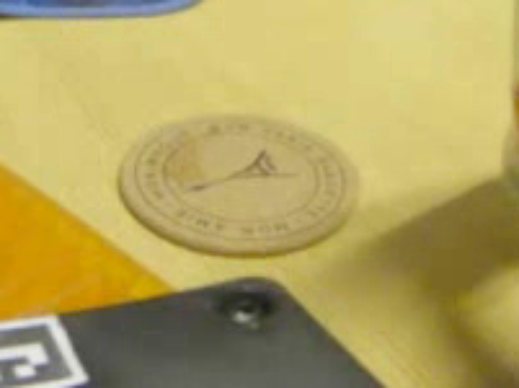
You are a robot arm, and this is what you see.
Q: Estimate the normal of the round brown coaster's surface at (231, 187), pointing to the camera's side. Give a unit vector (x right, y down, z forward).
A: x=0.24, y=-0.73, z=-0.64
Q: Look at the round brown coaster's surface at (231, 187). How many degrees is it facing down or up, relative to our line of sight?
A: 49 deg up
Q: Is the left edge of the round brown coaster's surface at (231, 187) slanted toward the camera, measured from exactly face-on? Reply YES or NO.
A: YES
